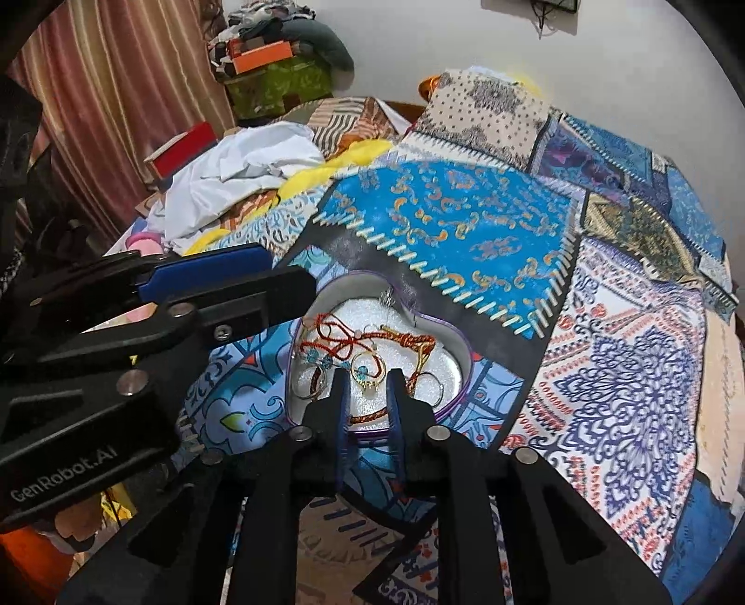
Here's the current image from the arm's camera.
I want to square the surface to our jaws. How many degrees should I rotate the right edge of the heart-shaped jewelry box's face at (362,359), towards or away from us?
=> Turn it 4 deg away from us.
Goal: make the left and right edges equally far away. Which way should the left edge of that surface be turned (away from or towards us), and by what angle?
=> Turn it 5 deg towards us.
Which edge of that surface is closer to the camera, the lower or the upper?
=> The lower edge.
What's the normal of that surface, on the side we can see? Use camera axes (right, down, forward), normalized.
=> x=-0.04, y=-0.62, z=-0.78
